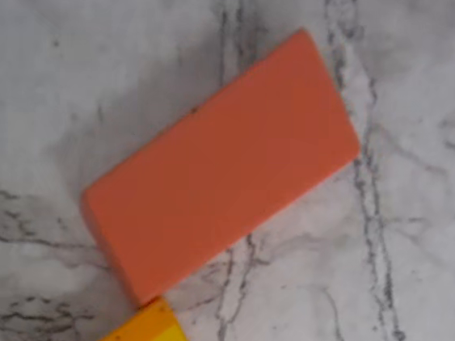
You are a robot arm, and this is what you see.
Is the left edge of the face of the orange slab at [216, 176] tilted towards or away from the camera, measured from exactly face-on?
Towards
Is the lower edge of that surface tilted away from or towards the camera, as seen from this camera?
Towards
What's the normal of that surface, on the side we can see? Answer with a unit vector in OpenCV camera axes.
(0.27, -0.24, -0.93)
